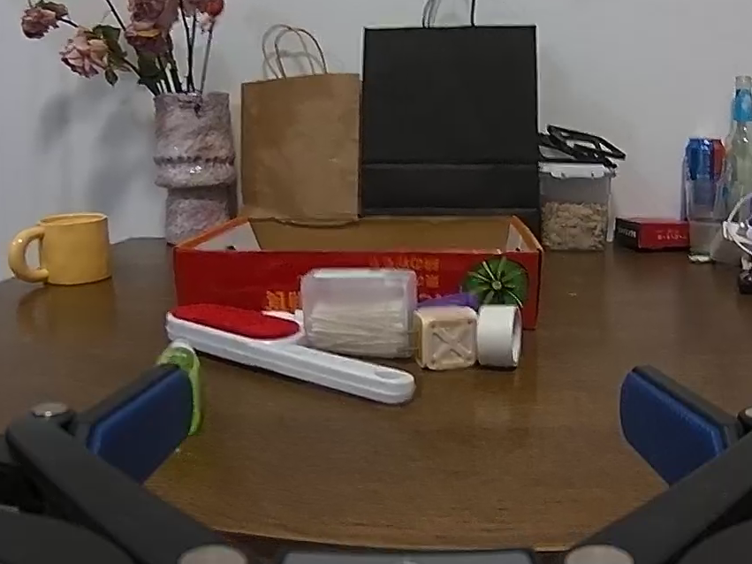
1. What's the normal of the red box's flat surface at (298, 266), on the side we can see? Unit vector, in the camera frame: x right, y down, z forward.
x=-0.09, y=0.27, z=-0.96
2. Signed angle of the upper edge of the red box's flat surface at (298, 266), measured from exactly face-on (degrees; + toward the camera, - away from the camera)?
15
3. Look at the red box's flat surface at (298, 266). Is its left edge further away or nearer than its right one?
further away
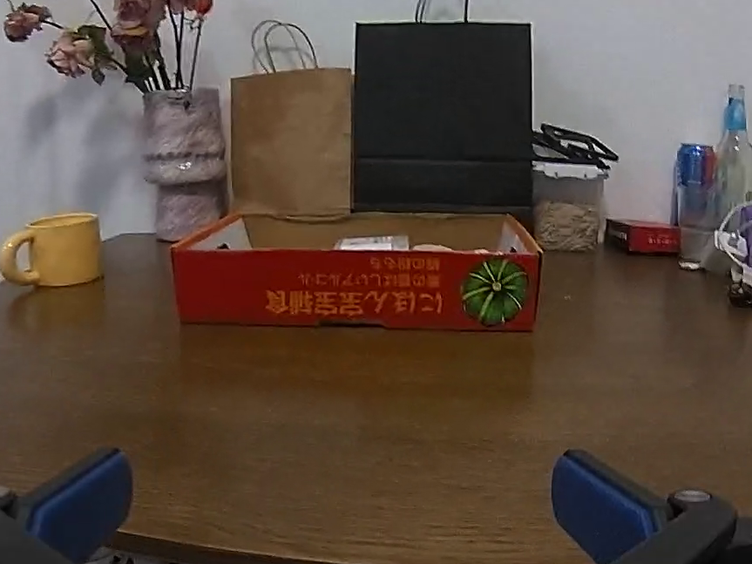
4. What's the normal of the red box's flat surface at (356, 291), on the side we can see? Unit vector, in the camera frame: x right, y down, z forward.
x=-0.07, y=0.31, z=-0.95
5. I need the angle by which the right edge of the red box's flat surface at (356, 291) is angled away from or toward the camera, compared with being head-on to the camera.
toward by 6 deg
